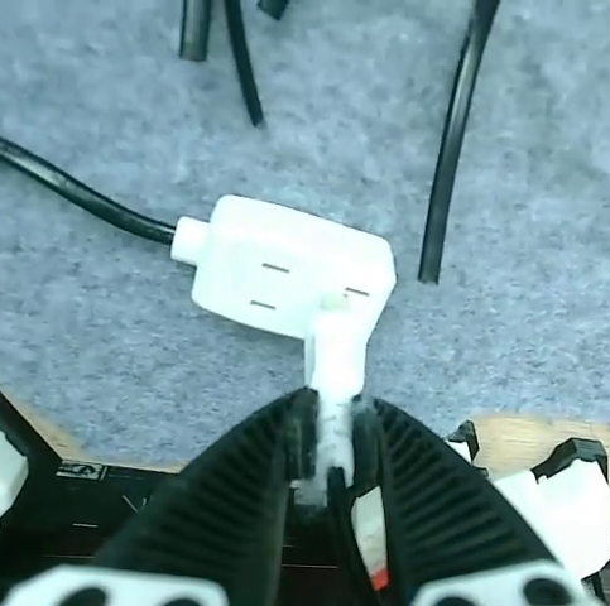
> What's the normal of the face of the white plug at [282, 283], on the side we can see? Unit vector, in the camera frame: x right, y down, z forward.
x=-0.07, y=0.56, z=-0.82
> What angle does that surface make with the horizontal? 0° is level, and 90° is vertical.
4 degrees
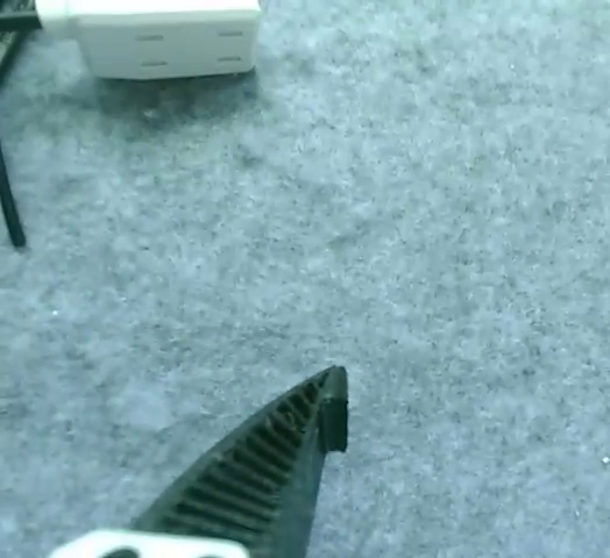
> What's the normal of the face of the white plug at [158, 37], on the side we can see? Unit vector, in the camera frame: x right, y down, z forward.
x=0.15, y=0.85, z=-0.50
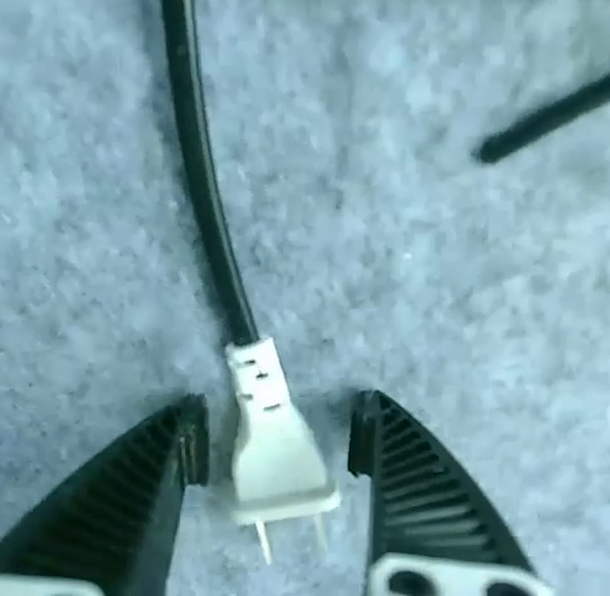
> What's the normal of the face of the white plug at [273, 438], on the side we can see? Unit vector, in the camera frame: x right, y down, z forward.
x=0.16, y=0.36, z=-0.92
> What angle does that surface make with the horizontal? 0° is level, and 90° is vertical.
3 degrees
